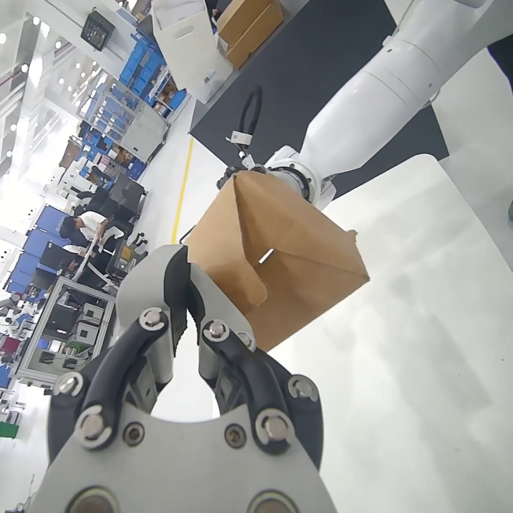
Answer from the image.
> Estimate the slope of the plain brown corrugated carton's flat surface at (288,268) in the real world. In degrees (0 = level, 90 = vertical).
49 degrees.
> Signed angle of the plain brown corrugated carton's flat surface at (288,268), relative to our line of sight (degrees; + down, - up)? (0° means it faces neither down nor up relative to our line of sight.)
15
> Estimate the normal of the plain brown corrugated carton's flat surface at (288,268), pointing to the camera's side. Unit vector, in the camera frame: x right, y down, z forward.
x=-0.17, y=0.21, z=-0.96
